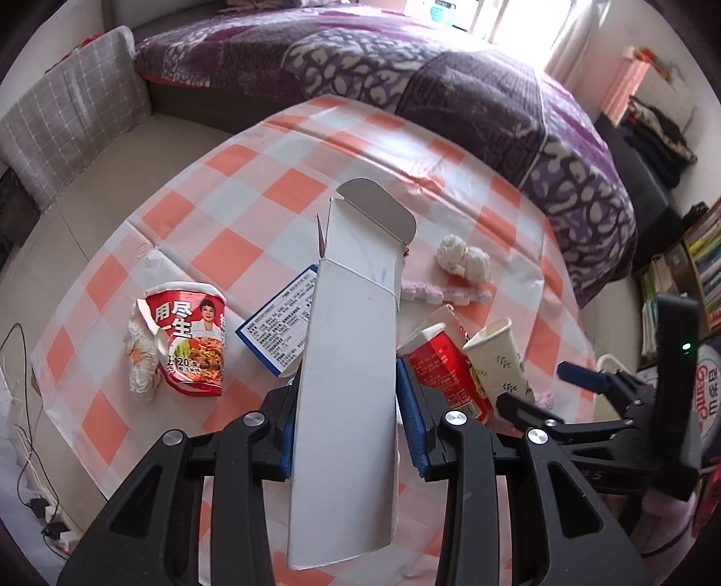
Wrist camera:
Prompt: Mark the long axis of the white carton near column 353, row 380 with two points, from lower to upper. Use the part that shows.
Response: column 330, row 574 and column 374, row 179

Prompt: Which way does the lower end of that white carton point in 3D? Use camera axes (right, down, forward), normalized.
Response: (-0.09, 0.78, -0.62)

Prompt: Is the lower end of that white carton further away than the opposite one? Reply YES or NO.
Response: NO

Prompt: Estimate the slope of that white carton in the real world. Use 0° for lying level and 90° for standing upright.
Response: 13 deg

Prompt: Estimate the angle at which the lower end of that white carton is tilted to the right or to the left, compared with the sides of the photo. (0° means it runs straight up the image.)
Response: 6 deg to the left

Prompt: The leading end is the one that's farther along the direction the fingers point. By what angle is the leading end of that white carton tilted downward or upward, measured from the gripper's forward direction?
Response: 37 deg upward

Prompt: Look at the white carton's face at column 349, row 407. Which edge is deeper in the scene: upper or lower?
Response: The upper edge

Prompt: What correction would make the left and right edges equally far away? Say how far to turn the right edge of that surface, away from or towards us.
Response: Turn it 28 deg towards us

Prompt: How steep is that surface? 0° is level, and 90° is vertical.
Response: 23 deg

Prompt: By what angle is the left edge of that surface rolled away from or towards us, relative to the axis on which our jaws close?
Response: 27 deg towards us

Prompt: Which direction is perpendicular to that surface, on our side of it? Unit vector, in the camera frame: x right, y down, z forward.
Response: (0.48, -0.51, -0.71)

